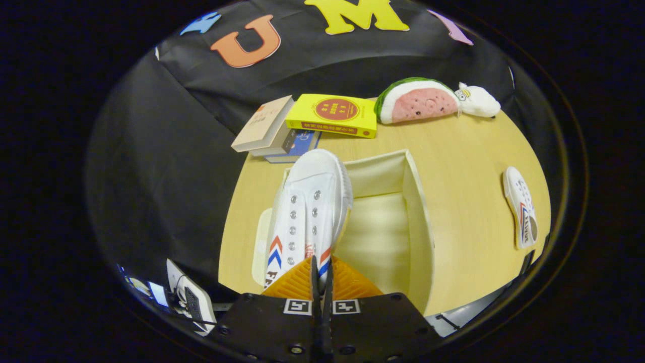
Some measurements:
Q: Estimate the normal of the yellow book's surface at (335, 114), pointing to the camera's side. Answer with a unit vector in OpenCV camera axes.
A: x=-0.06, y=-0.36, z=-0.93
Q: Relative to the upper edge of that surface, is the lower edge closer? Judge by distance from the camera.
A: yes
